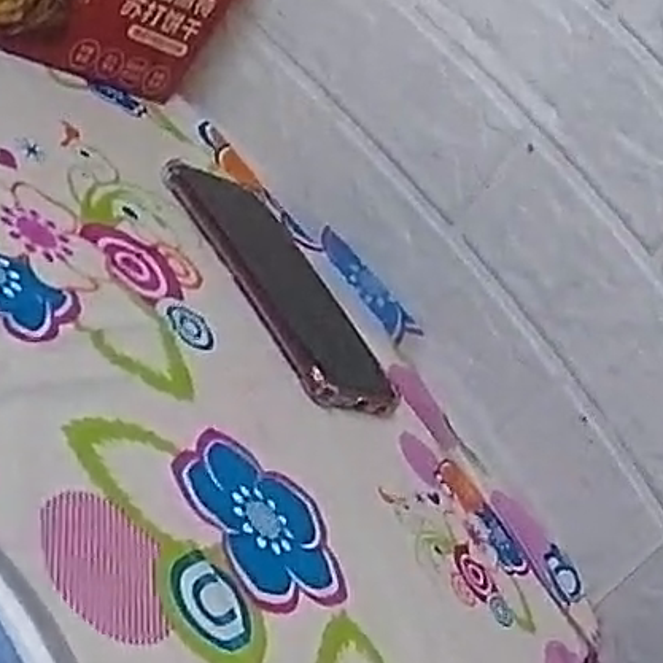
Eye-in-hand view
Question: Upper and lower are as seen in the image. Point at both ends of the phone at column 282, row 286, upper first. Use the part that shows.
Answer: column 181, row 154 and column 374, row 424

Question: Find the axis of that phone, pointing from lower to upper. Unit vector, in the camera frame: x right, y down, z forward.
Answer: [-0.54, -0.71, 0.45]

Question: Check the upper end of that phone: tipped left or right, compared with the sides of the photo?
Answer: left

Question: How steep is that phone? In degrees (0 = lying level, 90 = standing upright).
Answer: 0 degrees

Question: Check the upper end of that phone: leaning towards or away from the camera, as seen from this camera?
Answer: away

